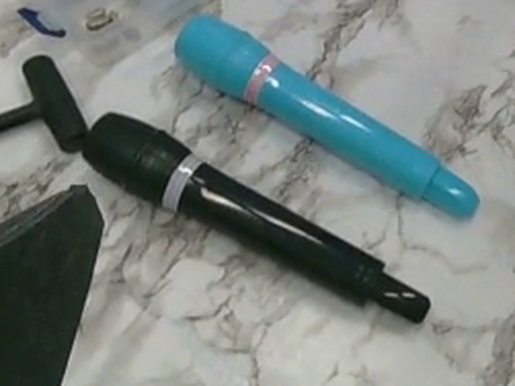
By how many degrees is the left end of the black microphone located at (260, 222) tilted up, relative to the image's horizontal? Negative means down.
28
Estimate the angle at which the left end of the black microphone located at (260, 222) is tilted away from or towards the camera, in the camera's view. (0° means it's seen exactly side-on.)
away by 7°
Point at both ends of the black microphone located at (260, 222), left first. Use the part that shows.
(89, 131) and (428, 312)
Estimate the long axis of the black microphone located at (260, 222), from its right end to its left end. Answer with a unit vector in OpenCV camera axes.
[-0.87, -0.47, 0.14]
